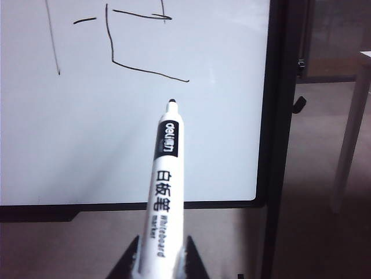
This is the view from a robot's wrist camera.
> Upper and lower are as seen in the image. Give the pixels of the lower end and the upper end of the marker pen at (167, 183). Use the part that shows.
(159, 278) and (173, 99)
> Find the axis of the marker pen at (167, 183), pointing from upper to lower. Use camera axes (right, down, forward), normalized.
x=-0.01, y=0.66, z=-0.75
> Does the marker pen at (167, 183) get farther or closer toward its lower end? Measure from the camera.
closer
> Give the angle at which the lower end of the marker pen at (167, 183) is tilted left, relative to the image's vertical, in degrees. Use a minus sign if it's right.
4
